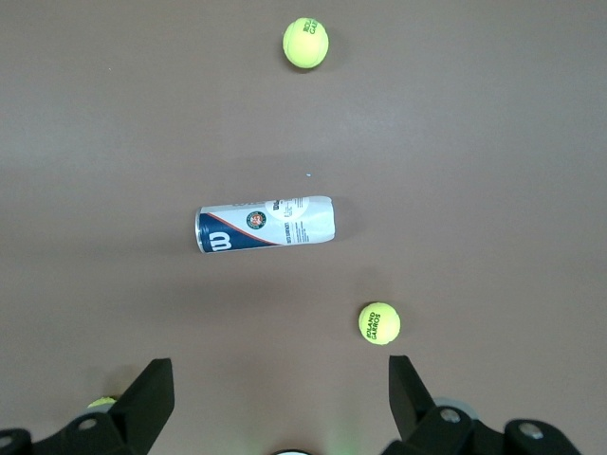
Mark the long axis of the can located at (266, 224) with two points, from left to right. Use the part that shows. (195, 231) and (334, 218)
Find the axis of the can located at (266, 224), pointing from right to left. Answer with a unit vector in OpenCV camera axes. x=-1.00, y=0.09, z=-0.03
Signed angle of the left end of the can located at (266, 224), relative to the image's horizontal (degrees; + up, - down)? -5
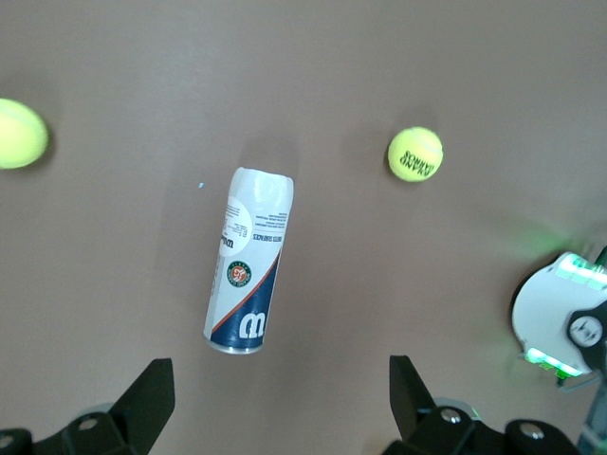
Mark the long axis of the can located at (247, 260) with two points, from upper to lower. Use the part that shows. (263, 171) and (230, 353)
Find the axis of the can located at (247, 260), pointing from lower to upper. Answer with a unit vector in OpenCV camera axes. x=0.19, y=-0.98, z=-0.07
